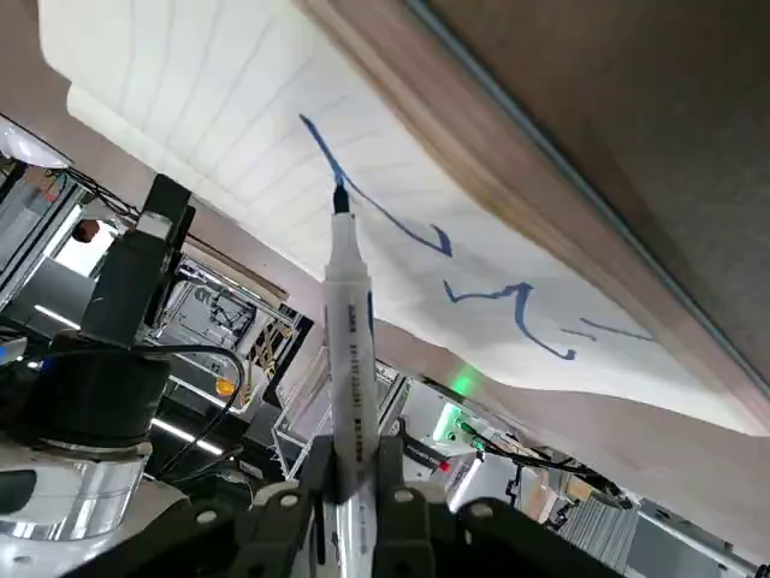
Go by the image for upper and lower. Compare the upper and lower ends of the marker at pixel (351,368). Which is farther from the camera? Lower
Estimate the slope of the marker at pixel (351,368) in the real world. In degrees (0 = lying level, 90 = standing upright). 53 degrees
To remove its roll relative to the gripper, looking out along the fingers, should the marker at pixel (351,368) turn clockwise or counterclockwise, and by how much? Turn it 2 degrees CW
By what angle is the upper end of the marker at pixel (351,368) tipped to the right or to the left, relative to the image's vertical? 3 degrees left
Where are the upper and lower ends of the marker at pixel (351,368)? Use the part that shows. (341,183) and (362,576)
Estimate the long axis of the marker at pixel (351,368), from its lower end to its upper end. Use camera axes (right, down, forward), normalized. (-0.04, -0.99, -0.12)
